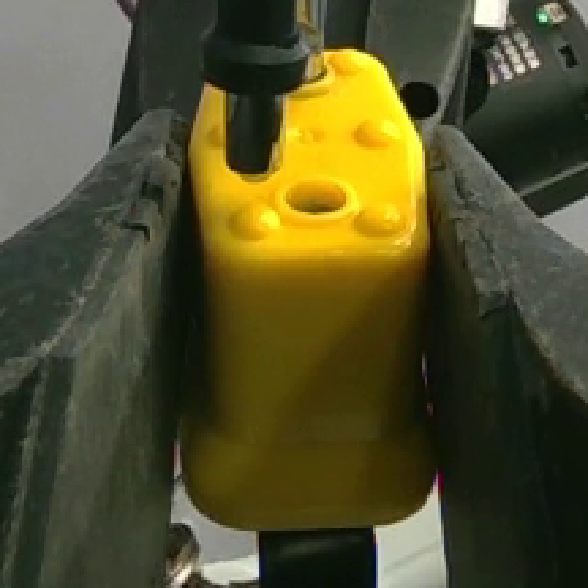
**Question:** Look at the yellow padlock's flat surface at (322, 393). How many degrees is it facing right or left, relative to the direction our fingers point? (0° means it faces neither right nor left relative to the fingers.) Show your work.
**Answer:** Normal (right, down, forward): [0.05, 0.53, -0.85]
Fingers: [0.01, -0.90, 0.43]
Result: 5° right.

